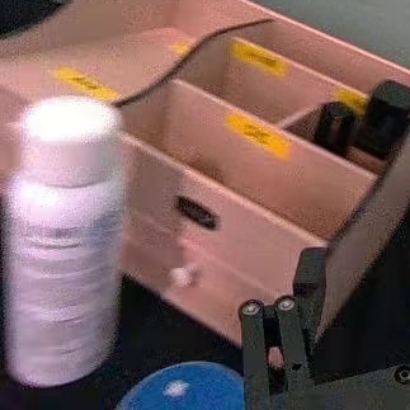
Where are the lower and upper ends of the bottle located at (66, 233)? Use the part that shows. (55, 385) and (74, 97)
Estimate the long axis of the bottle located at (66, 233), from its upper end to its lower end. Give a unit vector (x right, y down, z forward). [-0.11, 0.80, 0.59]
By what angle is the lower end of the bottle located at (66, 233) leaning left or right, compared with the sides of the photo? Left by 4°
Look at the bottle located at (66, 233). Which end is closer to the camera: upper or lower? The upper end
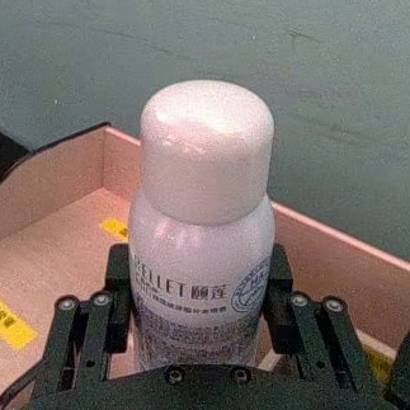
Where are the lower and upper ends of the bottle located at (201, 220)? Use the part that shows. (189, 376) and (211, 80)
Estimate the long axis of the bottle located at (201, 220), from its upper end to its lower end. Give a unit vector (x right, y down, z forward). [-0.07, 0.86, 0.51]
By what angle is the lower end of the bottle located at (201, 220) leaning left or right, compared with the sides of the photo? Left by 4°
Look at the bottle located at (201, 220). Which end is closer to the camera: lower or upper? The upper end
